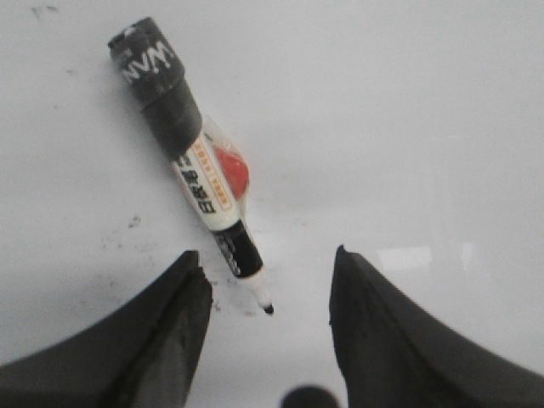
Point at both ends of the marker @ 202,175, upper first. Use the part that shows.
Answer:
128,25 and 269,314
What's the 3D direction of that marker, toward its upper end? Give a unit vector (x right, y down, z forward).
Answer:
x=-0.32, y=-0.80, z=-0.51
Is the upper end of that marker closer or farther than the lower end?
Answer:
Closer
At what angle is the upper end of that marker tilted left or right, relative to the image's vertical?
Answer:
Left by 26 deg
